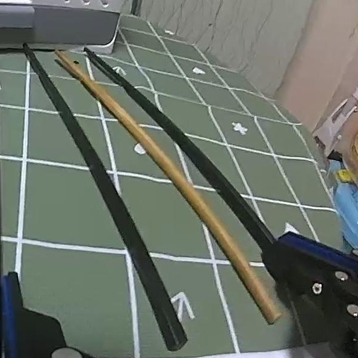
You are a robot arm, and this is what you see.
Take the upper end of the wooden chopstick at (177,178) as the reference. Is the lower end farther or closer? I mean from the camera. closer
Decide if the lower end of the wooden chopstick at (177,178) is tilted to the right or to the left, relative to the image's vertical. right
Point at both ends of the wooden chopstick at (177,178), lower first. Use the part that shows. (277,320) and (56,50)
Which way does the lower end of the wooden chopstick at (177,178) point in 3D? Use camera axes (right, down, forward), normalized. [0.60, 0.69, -0.41]
